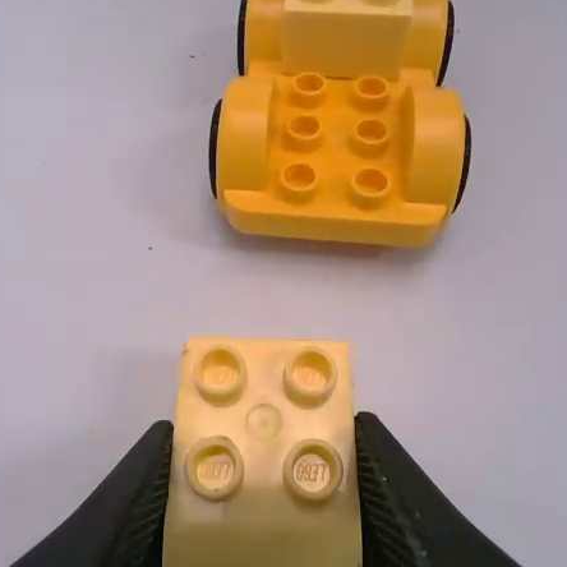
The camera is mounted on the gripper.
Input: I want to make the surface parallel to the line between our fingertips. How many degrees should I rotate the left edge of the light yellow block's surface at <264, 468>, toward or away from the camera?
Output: 0 degrees
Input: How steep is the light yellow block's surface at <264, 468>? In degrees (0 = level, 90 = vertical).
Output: 4 degrees
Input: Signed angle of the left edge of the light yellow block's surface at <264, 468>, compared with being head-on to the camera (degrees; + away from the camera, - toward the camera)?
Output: 0
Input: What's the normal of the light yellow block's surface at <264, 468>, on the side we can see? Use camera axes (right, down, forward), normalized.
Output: x=0.03, y=-0.42, z=-0.90
